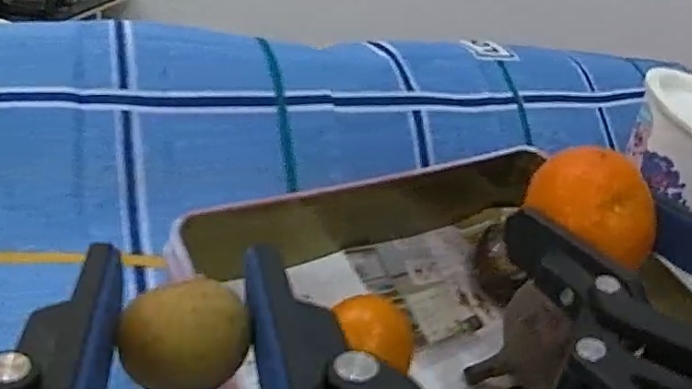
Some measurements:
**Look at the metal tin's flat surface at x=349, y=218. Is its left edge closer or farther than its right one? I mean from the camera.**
closer

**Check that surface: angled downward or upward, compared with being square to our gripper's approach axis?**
down

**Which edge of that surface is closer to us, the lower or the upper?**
upper

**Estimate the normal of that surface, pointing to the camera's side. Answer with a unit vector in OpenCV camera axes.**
x=0.49, y=0.65, z=-0.58

